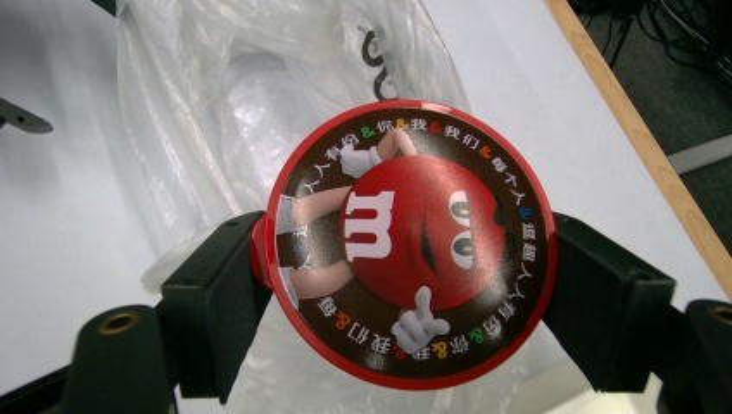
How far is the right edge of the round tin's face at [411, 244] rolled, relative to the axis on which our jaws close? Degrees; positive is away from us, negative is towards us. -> 1
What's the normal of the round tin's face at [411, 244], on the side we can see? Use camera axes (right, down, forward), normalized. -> (0.02, -0.12, -0.99)
